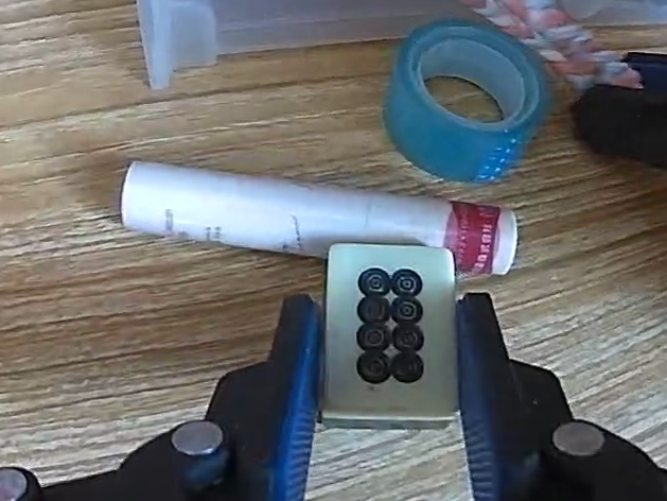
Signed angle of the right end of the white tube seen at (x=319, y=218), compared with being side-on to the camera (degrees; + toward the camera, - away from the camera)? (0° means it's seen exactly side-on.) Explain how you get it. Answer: Ends: right (x=518, y=232); left (x=121, y=198)
Axis, left to right (right, down, forward): [1.00, 0.08, 0.05]
Result: -1
